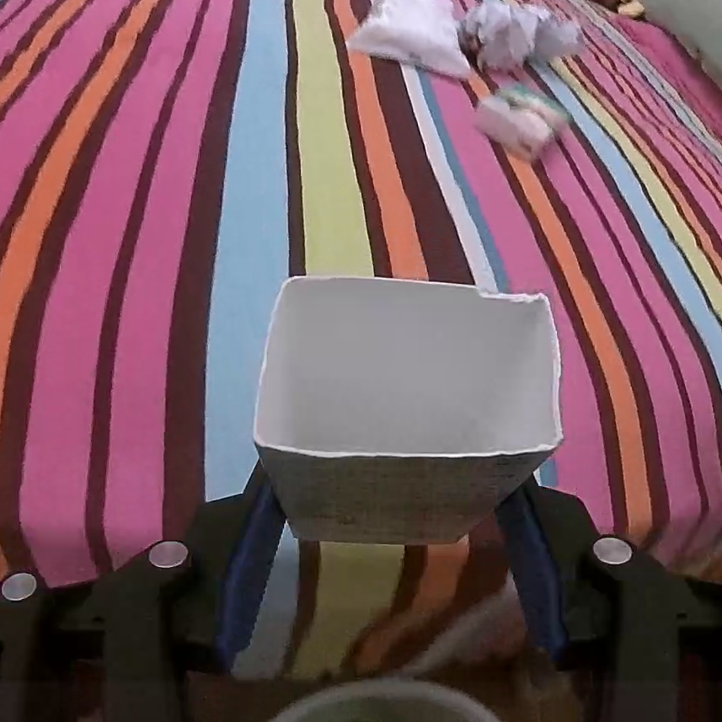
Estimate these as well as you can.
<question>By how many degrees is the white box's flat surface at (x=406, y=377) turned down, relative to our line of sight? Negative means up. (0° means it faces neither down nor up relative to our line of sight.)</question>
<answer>-15</answer>
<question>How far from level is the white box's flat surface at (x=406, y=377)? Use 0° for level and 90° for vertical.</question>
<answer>24°</answer>
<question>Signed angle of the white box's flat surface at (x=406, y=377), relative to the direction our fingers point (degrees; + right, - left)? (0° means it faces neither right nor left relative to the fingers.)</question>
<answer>-3</answer>
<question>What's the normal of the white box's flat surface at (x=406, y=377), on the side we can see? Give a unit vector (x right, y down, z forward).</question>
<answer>(-0.08, -0.29, -0.95)</answer>
